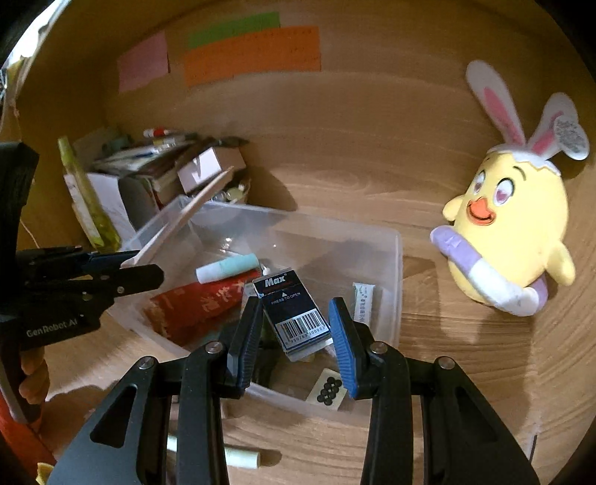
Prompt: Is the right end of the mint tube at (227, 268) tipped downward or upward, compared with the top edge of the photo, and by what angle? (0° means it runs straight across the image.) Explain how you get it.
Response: Ends: right (258, 258); left (196, 277)
Result: 17° up.

